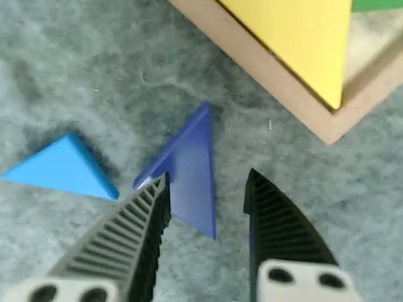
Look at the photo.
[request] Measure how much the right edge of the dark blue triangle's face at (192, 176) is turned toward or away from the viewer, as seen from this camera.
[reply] Toward by 2 degrees.
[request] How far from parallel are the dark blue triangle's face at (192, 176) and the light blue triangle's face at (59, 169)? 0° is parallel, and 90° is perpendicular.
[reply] 5 degrees.
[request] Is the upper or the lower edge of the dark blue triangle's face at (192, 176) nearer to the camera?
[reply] Upper.
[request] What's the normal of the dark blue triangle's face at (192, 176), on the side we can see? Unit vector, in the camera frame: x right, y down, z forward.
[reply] [0.00, 0.52, -0.85]
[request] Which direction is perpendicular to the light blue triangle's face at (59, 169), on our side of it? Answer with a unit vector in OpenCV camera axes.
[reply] [-0.02, 0.46, -0.89]
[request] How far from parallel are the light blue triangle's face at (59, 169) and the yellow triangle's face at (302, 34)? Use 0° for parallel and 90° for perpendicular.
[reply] 5 degrees.
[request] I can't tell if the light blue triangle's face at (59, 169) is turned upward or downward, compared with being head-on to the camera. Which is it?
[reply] Down.
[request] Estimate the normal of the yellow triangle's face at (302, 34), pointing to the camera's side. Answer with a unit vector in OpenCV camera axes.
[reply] [0.01, 0.53, -0.85]
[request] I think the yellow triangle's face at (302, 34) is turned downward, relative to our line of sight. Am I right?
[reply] Yes.
